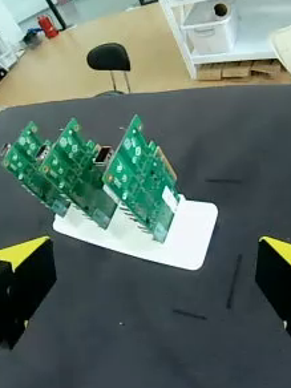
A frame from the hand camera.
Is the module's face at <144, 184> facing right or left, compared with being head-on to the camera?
right
